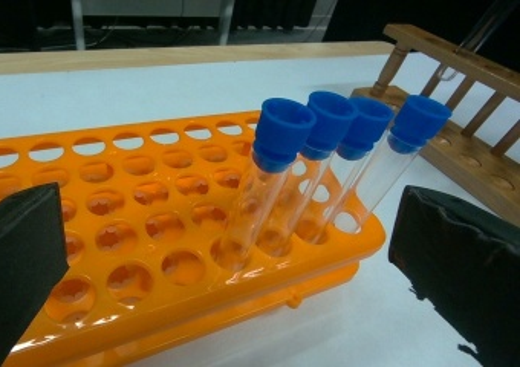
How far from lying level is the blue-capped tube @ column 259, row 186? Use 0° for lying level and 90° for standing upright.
86°
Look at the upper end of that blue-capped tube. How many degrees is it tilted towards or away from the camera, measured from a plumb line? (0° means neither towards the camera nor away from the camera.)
Towards the camera by 4°
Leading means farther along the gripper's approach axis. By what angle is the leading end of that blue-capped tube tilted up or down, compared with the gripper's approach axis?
Down by 60°
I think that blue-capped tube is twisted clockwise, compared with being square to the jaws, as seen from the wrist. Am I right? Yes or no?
Yes
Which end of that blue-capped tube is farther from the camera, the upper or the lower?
The lower end
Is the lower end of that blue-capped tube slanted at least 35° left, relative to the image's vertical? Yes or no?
No
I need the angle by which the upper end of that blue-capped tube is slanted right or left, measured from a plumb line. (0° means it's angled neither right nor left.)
Right by 2°
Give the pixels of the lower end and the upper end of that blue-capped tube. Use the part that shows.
column 225, row 268 and column 294, row 101
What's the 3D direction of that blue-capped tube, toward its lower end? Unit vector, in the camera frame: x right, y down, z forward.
x=-0.27, y=0.67, z=0.69
